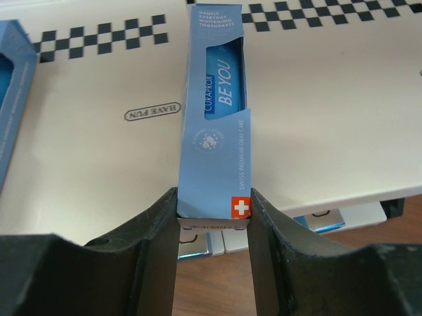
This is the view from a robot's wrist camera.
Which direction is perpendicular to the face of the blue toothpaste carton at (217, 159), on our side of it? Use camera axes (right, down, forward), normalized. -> [0.02, -0.39, -0.92]
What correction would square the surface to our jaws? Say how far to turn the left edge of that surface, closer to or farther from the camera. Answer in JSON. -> {"turn": "farther", "degrees": 2}
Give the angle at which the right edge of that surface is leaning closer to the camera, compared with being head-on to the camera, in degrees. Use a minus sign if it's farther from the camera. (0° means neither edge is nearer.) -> -2
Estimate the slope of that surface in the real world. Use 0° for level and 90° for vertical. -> 4 deg.
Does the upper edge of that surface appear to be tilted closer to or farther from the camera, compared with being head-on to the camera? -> Farther.
